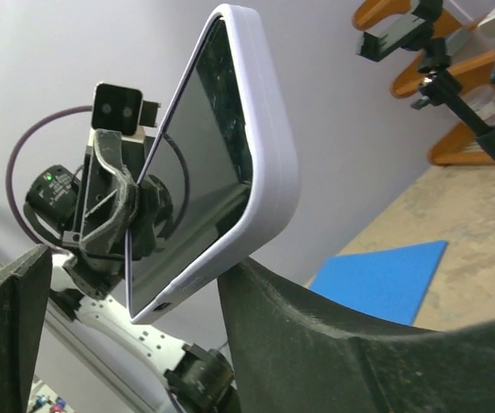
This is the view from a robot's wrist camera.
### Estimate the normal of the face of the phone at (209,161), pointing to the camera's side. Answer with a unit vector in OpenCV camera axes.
x=-0.88, y=-0.09, z=-0.46

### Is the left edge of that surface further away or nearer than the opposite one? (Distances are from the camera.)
Further away

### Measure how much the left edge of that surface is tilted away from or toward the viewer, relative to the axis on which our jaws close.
Away by 78°

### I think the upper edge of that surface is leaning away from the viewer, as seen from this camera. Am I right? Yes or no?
Yes

